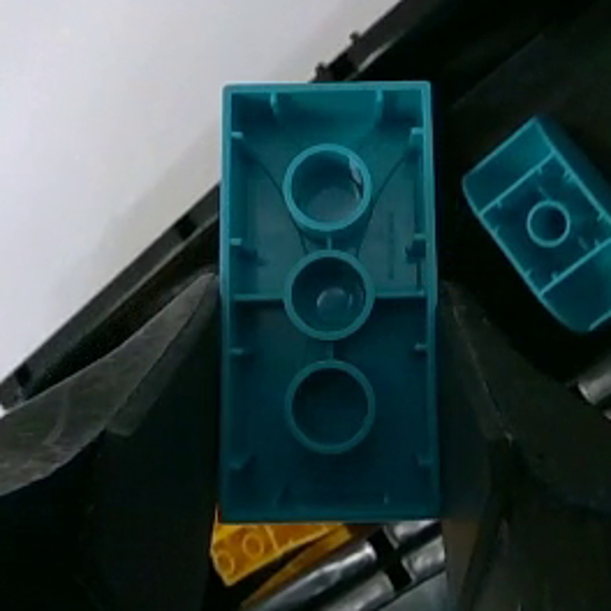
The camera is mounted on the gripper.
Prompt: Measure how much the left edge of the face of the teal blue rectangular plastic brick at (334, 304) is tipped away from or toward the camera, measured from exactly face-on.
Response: Away from the camera by 2°.

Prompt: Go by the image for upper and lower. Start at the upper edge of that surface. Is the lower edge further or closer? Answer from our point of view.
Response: Closer.

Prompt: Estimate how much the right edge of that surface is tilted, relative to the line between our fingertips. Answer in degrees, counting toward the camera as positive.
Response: -1

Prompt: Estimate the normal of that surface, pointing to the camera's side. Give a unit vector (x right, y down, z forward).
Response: [-0.06, -0.14, -0.99]

